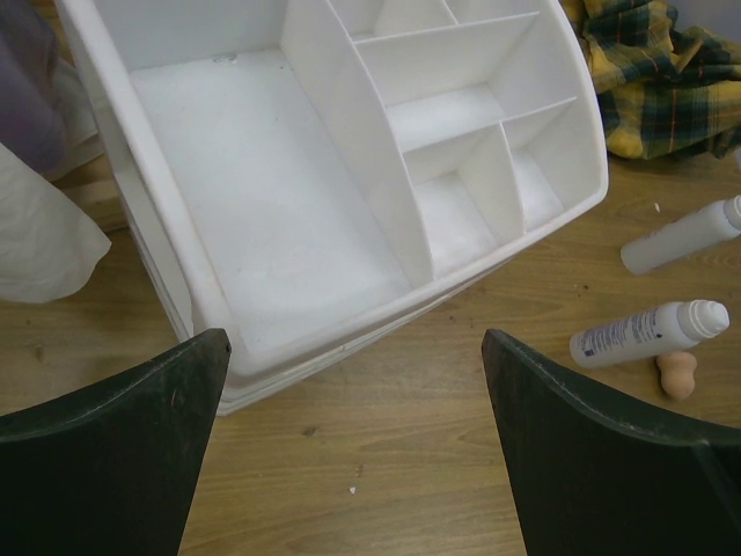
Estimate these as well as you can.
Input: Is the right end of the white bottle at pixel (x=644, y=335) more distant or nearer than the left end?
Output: nearer
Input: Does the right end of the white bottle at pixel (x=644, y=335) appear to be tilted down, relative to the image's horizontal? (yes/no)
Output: no
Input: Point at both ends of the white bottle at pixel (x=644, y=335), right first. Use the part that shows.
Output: (x=728, y=314) and (x=571, y=354)
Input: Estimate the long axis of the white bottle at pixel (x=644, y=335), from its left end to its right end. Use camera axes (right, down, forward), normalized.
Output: [0.37, -0.34, -0.87]
